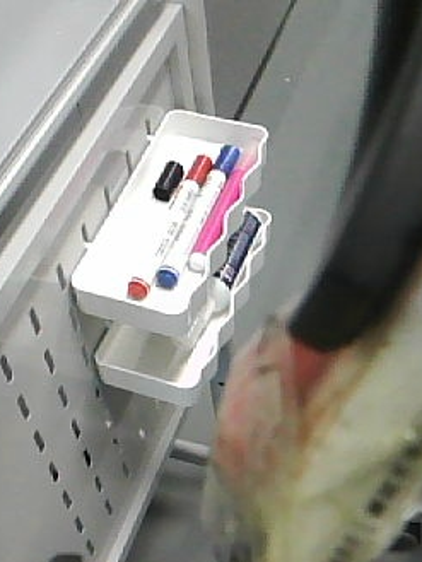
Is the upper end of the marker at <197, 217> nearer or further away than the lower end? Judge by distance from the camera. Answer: Further away.
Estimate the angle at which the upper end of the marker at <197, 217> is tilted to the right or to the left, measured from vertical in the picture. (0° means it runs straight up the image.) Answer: 27 degrees to the right.
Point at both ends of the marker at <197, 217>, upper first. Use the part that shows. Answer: <233, 146> and <161, 287>
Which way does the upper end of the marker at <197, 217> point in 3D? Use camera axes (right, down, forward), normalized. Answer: x=0.34, y=-0.72, z=0.61
